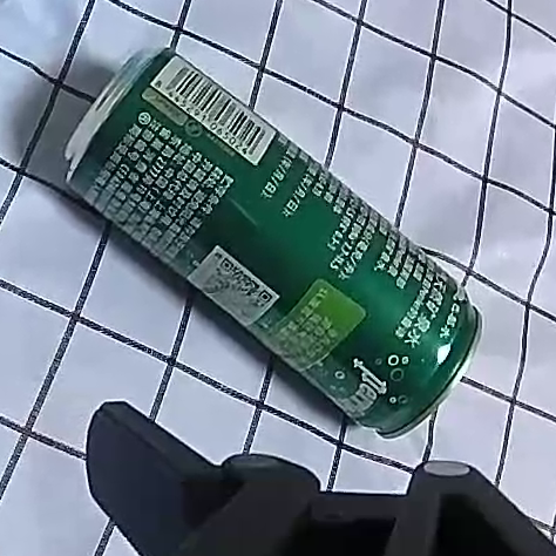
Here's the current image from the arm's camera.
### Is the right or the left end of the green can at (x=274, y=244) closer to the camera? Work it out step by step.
Ends: right (x=446, y=397); left (x=93, y=99)
Axis, left to right (right, down, forward): (0.77, 0.62, 0.16)
Result: left

